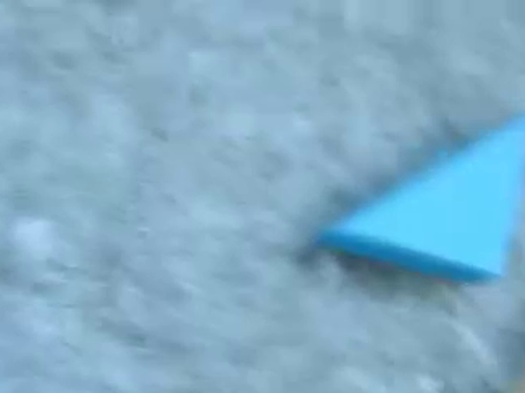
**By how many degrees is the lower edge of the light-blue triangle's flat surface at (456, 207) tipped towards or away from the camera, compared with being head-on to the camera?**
18 degrees towards

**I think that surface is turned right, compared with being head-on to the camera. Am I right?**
Yes

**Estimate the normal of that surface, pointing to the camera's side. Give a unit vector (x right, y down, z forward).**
[0.39, -0.28, -0.88]

